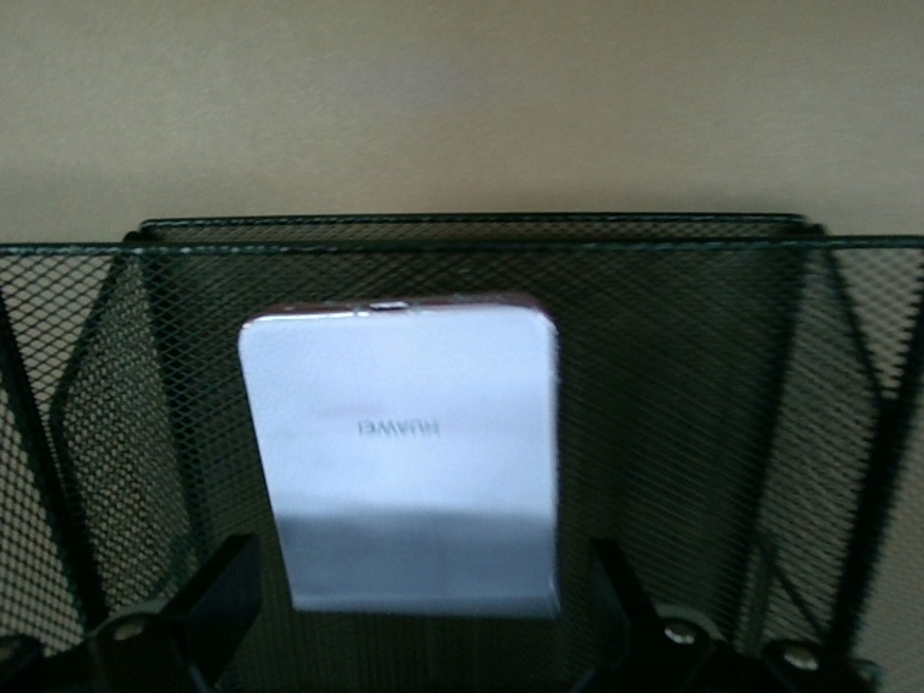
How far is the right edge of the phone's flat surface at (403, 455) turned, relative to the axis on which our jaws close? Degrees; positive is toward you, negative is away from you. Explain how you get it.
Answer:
Normal (right, down, forward): [0.00, 0.31, -0.95]
Line between the fingertips: [1.00, -0.01, 0.00]
Result: 0
